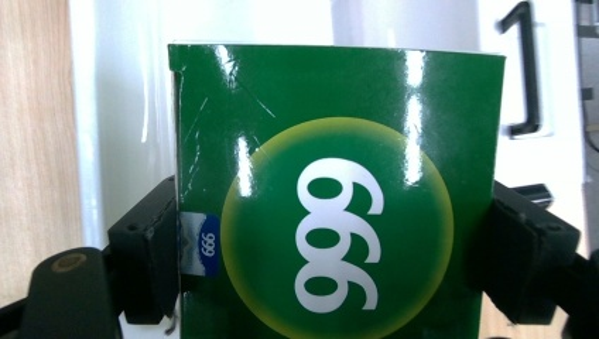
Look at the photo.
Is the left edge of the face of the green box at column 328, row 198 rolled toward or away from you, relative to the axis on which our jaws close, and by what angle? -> 1 deg away
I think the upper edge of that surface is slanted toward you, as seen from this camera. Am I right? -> yes
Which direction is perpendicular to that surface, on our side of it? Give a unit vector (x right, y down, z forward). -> [-0.01, 0.15, -0.99]
